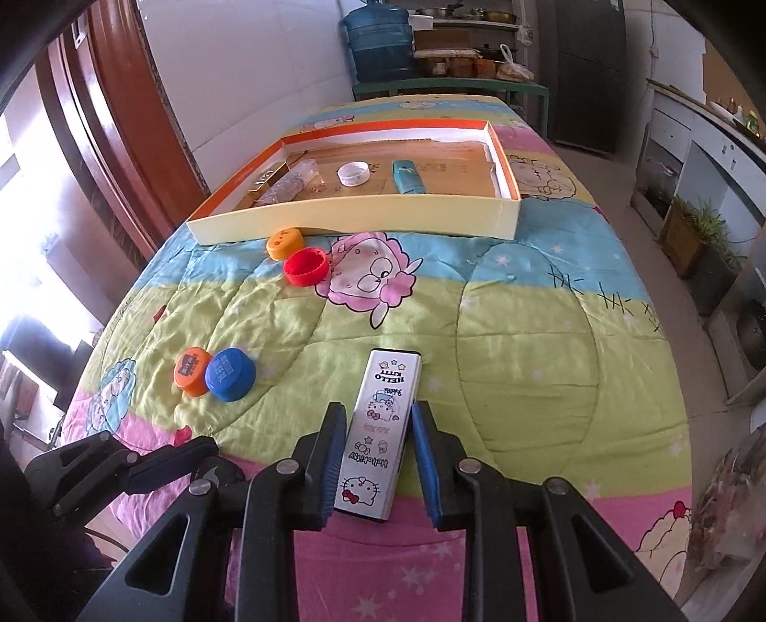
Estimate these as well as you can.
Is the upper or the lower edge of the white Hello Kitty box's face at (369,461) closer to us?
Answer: The lower edge.
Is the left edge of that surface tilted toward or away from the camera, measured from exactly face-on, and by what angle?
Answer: Away from the camera by 9°.
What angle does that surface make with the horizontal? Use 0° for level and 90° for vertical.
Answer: 3°.
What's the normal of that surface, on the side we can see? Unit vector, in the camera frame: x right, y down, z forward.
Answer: x=-0.12, y=-0.60, z=-0.79
